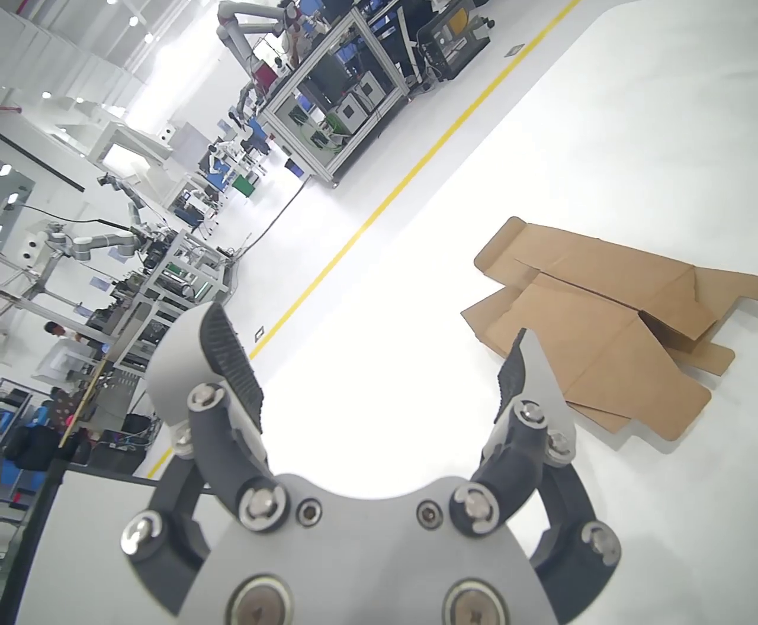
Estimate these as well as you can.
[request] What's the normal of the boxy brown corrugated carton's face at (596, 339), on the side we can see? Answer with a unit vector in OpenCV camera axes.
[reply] [-0.59, -0.49, -0.64]
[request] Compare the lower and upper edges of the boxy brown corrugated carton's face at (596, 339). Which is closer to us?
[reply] lower
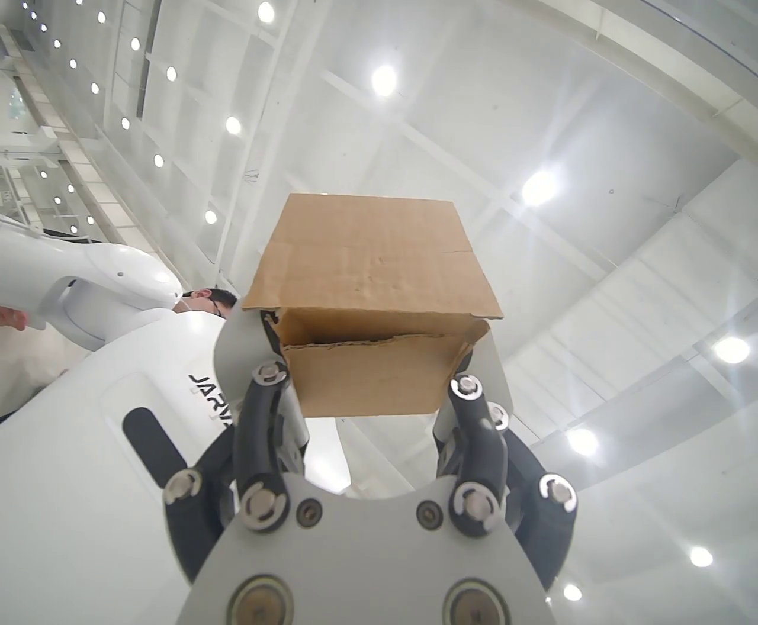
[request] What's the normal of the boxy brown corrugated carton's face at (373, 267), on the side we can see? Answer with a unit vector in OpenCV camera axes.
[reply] [0.07, -0.65, -0.76]
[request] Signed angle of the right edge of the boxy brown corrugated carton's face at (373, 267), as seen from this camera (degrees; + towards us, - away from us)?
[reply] -5
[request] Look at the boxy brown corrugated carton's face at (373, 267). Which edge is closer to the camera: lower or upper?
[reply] lower
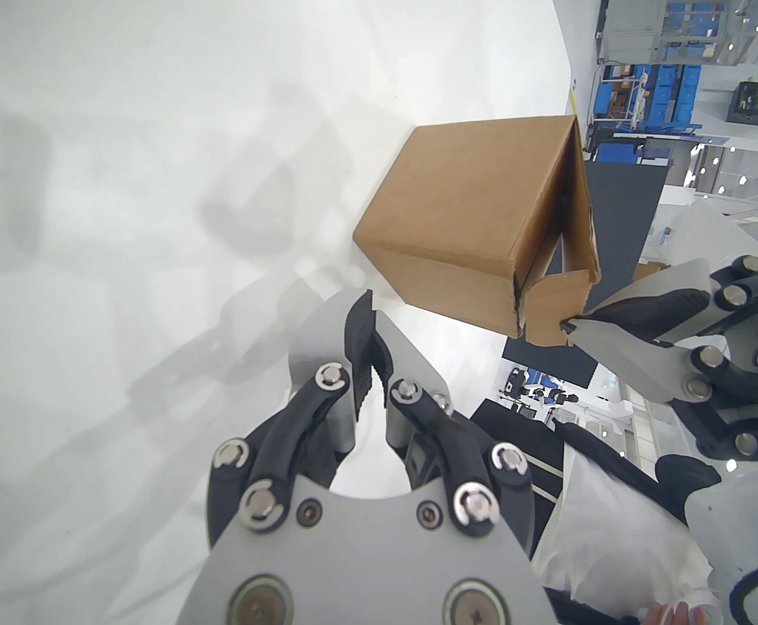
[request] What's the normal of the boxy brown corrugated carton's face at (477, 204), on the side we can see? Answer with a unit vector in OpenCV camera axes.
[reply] [-0.41, -0.40, -0.82]
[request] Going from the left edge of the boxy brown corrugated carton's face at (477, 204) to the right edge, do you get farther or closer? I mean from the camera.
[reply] closer
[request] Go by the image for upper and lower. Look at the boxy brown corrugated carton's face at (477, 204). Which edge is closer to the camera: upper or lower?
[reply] lower
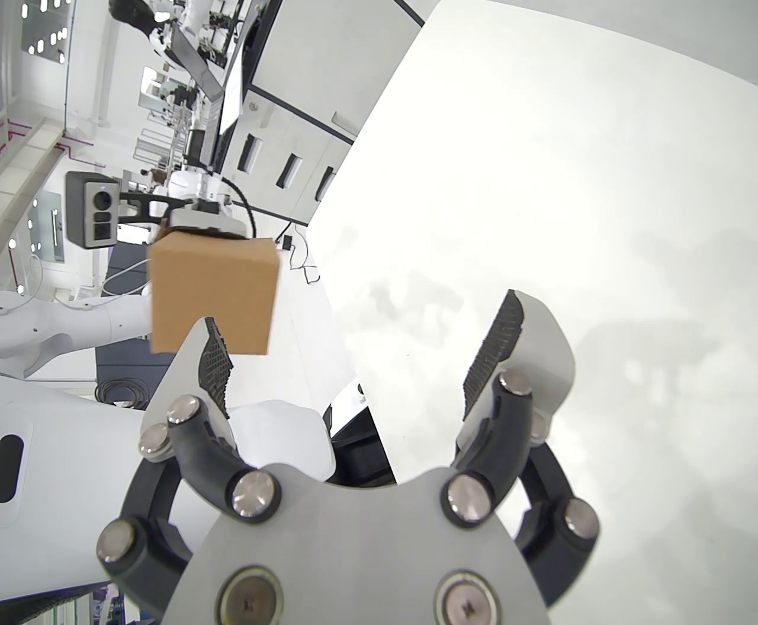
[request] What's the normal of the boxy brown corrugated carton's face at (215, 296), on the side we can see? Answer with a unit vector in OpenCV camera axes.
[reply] [0.31, 0.45, -0.84]
